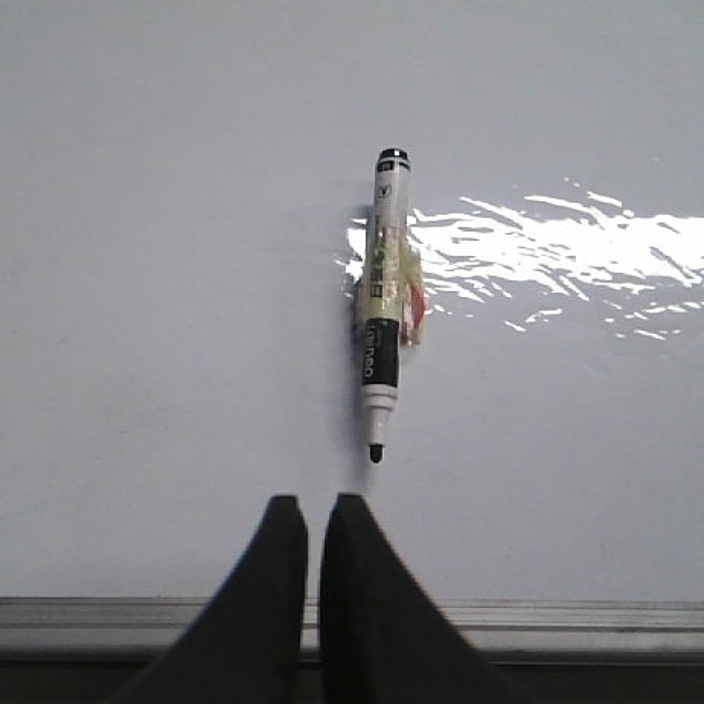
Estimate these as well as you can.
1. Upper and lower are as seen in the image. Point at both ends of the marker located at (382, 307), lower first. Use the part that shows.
(376, 462) and (389, 148)
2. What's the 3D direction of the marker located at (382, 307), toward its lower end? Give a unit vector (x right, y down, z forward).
(-0.05, 0.96, -0.29)
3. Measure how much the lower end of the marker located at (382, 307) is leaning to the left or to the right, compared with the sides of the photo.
2° to the left
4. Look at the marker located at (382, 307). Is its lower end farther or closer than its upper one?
Closer
